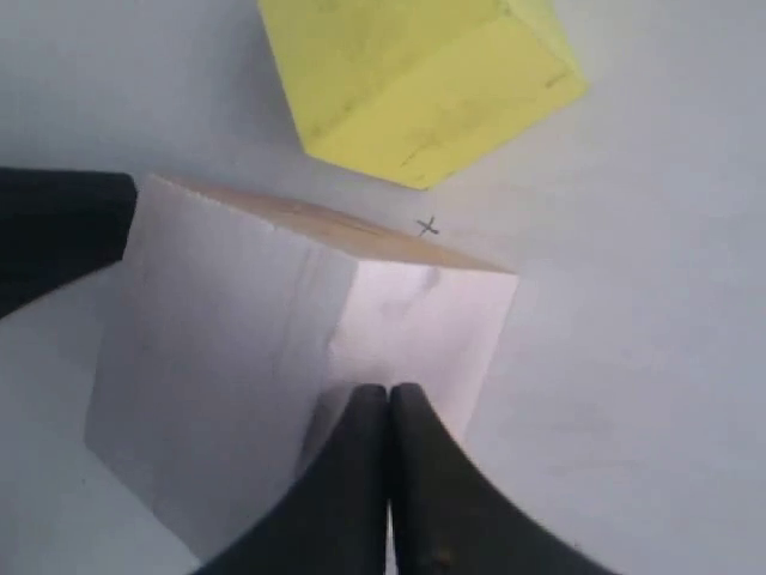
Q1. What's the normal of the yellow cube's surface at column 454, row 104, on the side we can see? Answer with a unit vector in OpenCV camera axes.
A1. [0.30, 0.92, -0.26]

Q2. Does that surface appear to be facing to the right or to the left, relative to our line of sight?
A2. Right

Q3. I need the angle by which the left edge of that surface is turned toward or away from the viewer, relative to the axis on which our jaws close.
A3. 18 deg toward

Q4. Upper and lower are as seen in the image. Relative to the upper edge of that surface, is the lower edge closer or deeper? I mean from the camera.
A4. Deeper

